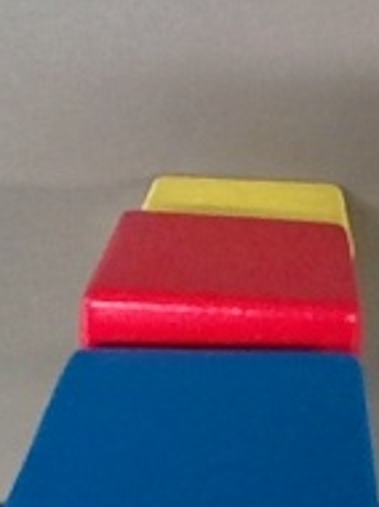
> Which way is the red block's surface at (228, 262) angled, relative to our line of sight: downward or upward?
up
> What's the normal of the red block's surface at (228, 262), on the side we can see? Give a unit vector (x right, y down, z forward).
x=0.06, y=-0.95, z=-0.31
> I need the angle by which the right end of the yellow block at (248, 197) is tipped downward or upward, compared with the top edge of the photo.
down by 3 degrees
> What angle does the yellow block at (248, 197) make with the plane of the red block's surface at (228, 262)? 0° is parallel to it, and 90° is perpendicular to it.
1 degree
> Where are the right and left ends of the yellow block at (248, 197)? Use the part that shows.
(353, 202) and (143, 192)
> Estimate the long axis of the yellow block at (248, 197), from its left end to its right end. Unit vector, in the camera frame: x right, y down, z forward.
x=1.00, y=0.05, z=-0.04
